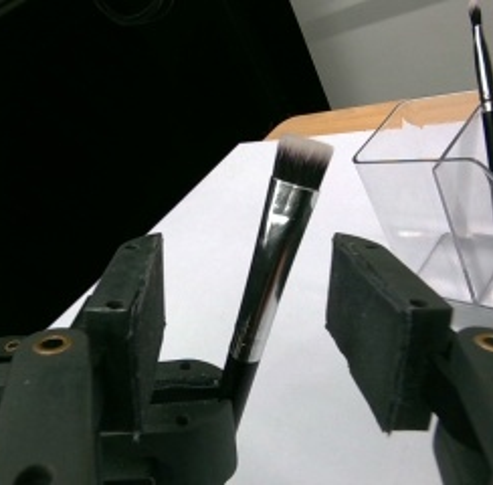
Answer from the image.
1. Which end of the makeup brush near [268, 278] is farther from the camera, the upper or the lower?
lower
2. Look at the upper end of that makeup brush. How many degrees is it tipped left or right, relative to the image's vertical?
16 degrees right
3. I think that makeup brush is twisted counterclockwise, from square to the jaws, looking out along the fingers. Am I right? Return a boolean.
false
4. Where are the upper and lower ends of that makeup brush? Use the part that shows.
[309, 139] and [226, 421]
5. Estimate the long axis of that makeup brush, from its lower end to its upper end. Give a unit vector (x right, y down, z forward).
(0.23, -0.89, -0.40)
